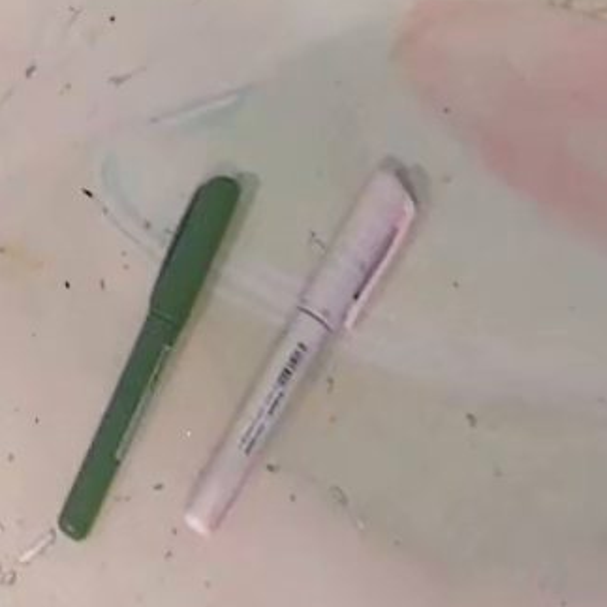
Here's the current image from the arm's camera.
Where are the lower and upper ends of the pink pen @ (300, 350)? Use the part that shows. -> (189, 529) and (409, 173)
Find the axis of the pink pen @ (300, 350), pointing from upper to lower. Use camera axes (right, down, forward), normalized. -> (-0.55, 0.81, -0.23)
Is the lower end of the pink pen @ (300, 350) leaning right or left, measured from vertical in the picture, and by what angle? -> 32° left
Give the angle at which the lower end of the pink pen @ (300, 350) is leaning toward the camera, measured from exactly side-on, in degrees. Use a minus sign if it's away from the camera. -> 12
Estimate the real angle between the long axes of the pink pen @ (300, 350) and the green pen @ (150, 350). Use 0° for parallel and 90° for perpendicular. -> 9°
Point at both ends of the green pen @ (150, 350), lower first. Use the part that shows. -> (69, 536) and (226, 172)
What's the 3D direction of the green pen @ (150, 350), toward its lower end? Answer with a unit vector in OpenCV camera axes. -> (-0.41, 0.87, -0.26)
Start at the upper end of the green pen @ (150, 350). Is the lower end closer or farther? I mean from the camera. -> closer
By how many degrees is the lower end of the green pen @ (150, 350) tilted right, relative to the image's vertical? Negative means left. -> -23
